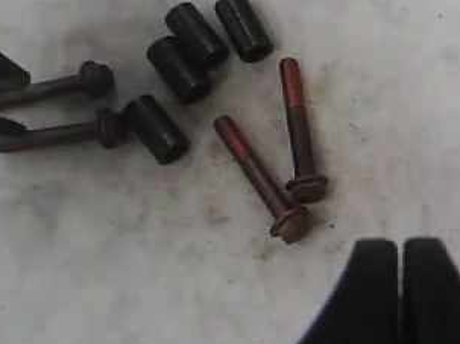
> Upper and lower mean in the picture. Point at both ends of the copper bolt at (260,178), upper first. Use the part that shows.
(217,118) and (302,238)
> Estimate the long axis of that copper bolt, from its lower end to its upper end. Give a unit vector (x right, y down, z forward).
x=-0.51, y=-0.75, z=0.43
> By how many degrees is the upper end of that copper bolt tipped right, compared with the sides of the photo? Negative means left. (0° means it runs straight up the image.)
-35
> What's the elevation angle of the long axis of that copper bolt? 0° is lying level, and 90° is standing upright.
5 degrees
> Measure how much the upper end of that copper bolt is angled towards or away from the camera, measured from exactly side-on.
away by 24 degrees
